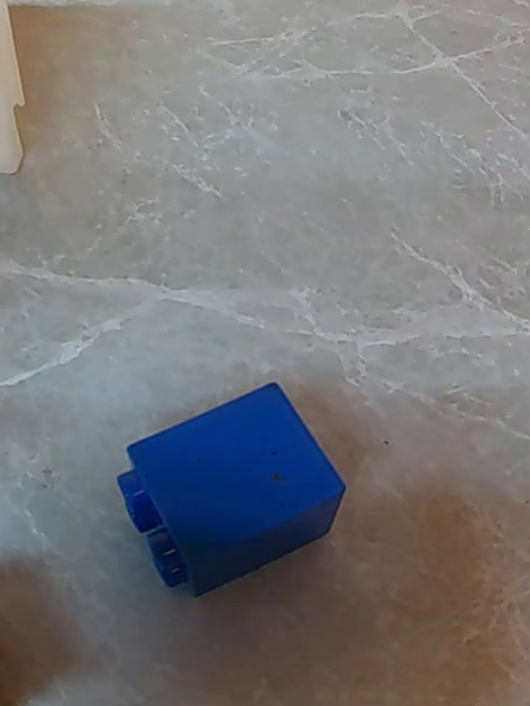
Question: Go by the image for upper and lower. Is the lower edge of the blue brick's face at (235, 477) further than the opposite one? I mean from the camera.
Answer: No

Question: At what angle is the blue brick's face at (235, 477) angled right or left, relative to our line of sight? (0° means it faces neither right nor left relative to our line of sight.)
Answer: 2 deg right

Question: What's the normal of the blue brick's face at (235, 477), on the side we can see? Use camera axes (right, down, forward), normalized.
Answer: [0.06, -0.46, -0.88]

